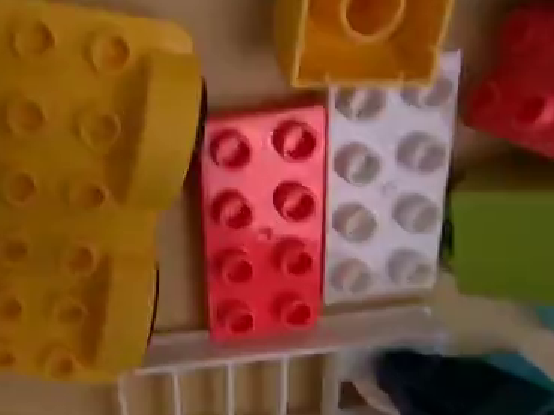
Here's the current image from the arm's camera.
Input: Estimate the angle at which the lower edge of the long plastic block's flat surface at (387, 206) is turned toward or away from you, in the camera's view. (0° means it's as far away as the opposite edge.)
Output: Away from me by 21 deg
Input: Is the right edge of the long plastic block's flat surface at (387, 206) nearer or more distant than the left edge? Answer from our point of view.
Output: More distant
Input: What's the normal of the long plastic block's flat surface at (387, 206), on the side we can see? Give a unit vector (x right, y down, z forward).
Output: x=0.24, y=0.32, z=-0.92
